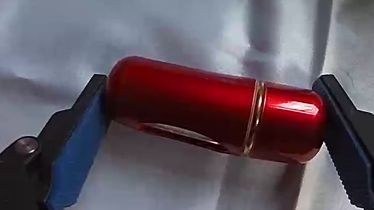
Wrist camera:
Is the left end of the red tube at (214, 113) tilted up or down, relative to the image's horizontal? up
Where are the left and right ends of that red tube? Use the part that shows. (106, 86) and (324, 130)
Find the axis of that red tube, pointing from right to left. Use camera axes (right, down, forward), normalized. (-0.97, -0.21, 0.15)
